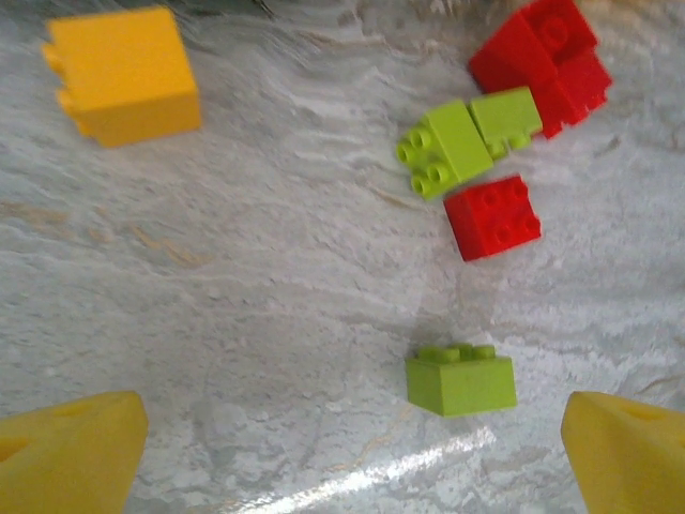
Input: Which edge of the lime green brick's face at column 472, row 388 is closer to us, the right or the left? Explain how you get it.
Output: Normal (right, down, forward): (0.24, -0.14, -0.96)
Result: left
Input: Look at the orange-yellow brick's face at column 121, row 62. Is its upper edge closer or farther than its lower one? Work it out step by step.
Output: Normal (right, down, forward): (0.26, -0.11, -0.96)
Result: farther
